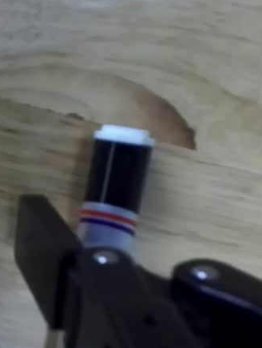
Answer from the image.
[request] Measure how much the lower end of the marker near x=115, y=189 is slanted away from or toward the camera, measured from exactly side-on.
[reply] Away by 3 deg
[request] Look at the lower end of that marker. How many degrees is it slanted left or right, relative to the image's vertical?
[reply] Left by 11 deg
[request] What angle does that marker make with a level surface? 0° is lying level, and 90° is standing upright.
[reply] 1 deg
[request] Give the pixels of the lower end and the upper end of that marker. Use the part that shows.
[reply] x=103, y=250 and x=127, y=127
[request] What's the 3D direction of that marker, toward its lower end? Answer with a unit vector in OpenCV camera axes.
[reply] [-0.18, 0.98, 0.02]
